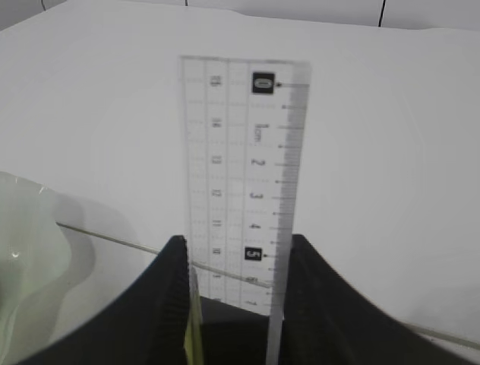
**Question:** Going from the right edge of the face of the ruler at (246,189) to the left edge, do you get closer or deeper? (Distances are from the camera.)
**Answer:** Deeper

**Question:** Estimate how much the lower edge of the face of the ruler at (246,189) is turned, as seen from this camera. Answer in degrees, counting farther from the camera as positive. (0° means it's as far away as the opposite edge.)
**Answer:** 33

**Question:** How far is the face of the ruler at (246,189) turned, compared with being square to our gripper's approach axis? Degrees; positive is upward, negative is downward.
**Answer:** -5

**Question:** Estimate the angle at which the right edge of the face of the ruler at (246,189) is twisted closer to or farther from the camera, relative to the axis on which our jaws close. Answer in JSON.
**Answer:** {"direction": "closer", "degrees": 10}

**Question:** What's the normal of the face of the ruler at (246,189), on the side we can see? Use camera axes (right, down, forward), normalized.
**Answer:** [-0.14, 0.52, -0.84]

